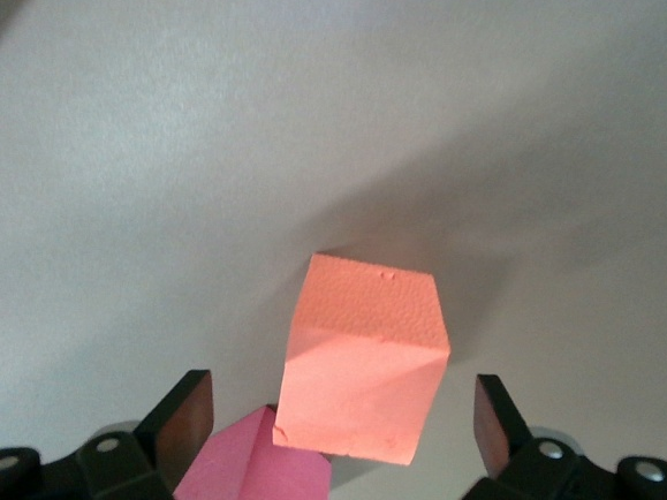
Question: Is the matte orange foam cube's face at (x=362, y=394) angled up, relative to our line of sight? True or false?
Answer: False.

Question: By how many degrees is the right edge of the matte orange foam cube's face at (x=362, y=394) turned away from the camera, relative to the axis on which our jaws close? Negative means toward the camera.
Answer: -2

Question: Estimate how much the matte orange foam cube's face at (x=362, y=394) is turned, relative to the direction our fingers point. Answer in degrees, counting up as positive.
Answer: -17

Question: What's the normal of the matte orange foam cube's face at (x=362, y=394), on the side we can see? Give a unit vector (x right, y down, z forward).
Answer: [-0.10, 0.42, -0.90]

